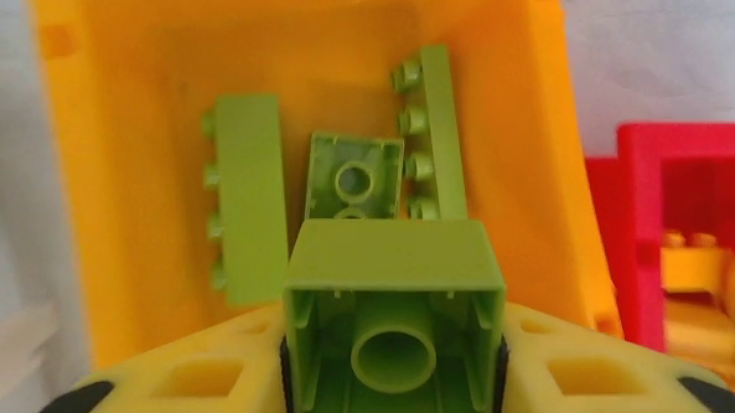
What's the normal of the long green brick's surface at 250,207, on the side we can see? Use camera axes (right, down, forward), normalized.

(0.22, 0.08, -0.97)

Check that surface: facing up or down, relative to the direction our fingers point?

Up

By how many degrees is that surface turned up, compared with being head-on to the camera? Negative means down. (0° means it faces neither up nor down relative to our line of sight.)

-4

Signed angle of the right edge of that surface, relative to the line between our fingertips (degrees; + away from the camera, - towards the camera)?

15

